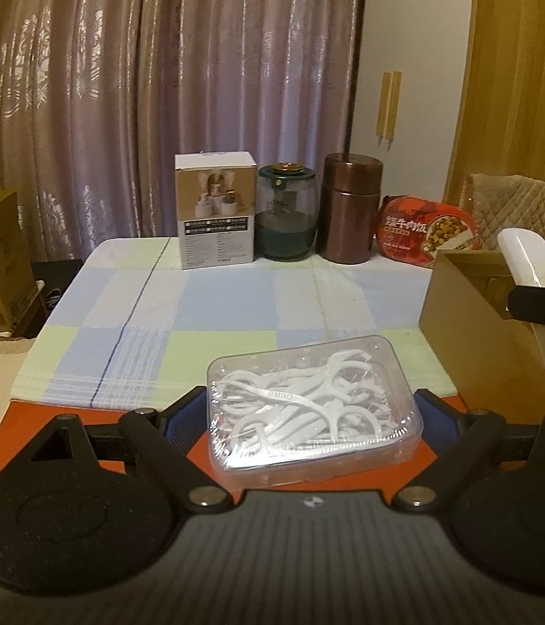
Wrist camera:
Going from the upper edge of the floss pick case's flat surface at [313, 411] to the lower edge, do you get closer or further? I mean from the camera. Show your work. Normal (right, down, forward): (-0.10, -0.73, -0.68)
Result: closer
